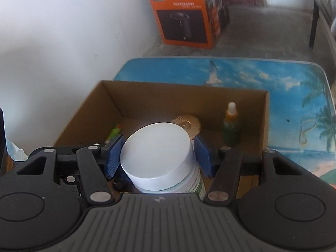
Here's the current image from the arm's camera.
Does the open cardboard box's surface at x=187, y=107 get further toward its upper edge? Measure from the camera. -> No.
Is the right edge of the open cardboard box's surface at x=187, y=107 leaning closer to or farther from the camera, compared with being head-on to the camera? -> Closer.
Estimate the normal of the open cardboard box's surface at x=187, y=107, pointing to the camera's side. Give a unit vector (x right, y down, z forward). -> (-0.35, 0.77, -0.53)
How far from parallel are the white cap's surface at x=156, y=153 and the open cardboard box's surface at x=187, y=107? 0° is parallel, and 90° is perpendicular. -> 87 deg.
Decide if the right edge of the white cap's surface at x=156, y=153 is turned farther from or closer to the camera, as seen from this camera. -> Closer.
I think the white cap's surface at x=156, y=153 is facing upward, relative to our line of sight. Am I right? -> Yes.
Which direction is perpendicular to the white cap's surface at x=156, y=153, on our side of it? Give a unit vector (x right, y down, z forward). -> (-0.22, -0.67, -0.71)
